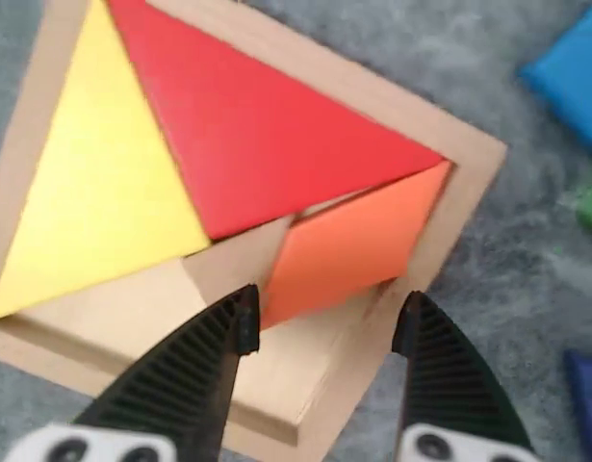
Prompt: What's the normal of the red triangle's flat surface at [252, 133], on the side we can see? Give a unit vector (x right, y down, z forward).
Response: (0.04, 0.20, -0.98)

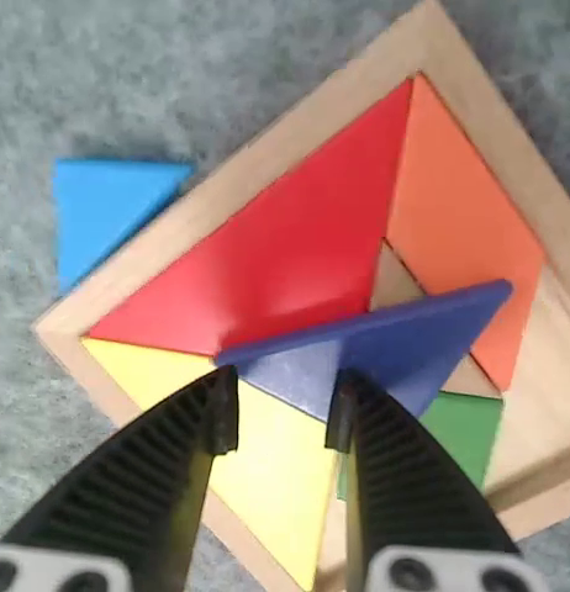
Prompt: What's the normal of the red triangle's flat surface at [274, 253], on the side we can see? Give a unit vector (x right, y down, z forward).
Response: (-0.11, 0.30, -0.95)

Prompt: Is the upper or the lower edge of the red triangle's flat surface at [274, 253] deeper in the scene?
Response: Lower

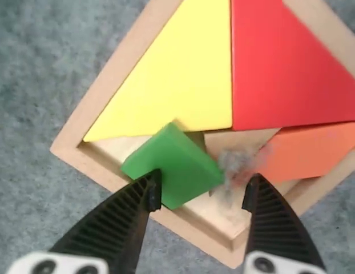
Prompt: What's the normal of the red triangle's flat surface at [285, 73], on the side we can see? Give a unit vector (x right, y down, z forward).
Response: (0.02, 0.37, -0.93)

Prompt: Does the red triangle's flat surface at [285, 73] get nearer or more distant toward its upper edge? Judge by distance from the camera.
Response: Nearer

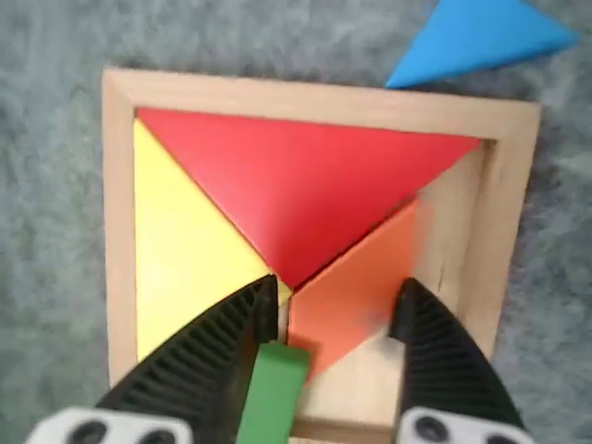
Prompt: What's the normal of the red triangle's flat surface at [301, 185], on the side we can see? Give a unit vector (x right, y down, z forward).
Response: (-0.10, 0.20, -0.97)

